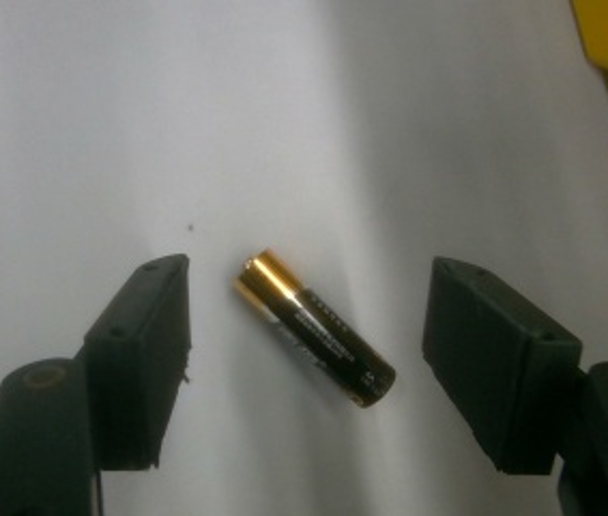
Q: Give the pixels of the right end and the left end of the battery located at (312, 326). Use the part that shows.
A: (384, 393) and (245, 263)
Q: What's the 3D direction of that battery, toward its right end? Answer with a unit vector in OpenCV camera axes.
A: x=0.74, y=0.68, z=-0.03
